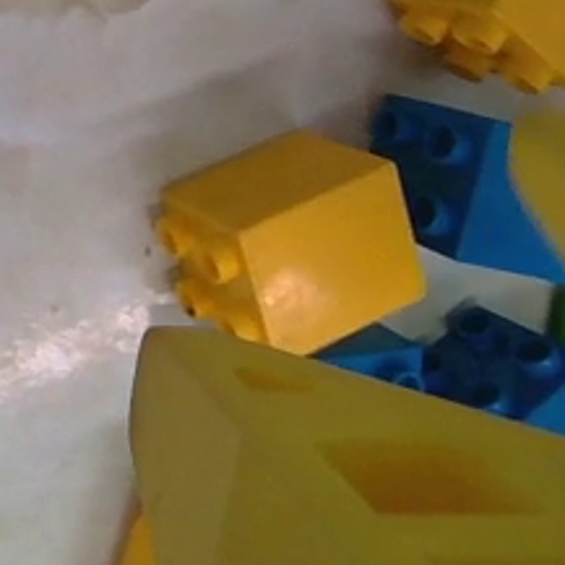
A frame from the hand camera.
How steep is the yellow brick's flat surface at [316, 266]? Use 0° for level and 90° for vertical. 3°.
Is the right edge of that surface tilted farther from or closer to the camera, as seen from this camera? Farther.
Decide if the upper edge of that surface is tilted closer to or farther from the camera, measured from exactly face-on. Closer.
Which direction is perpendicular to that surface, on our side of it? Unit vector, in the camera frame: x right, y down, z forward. x=0.55, y=0.28, z=-0.79
